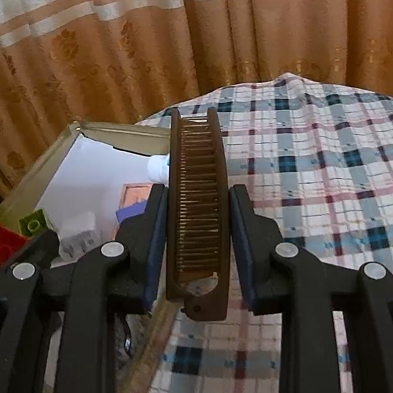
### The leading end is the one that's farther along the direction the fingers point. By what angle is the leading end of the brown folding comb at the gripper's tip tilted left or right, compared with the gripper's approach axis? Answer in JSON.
{"direction": "left", "degrees": 1}

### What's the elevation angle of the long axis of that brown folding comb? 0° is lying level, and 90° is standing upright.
15 deg.

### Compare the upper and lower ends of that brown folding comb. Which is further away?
The upper end.

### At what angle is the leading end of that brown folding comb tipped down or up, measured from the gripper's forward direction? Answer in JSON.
{"direction": "up", "degrees": 35}

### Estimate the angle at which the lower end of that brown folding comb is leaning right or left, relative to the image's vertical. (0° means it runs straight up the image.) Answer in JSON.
{"direction": "right", "degrees": 1}

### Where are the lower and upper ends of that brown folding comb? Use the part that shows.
(199, 322) and (195, 108)

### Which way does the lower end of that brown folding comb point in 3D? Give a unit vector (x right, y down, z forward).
[0.01, 0.91, -0.41]

